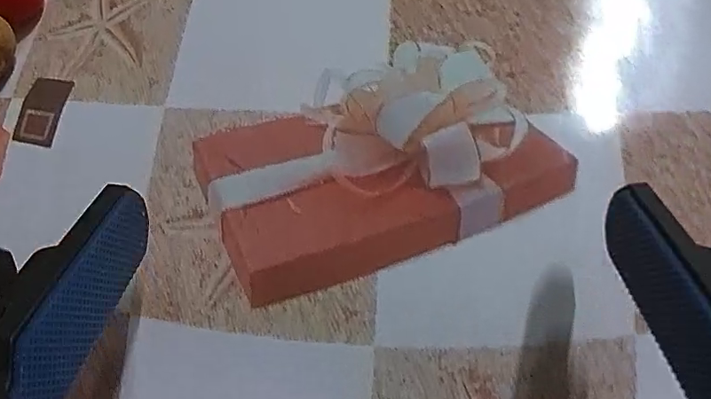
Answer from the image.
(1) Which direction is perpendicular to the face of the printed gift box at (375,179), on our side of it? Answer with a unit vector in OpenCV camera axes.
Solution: (-0.10, -0.26, -0.96)
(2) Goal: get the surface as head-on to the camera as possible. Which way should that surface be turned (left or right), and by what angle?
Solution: Turn it 4 degrees right
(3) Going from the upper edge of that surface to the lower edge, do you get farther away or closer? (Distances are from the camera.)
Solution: Closer
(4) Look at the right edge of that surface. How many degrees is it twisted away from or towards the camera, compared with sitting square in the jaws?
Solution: 4 degrees towards the camera
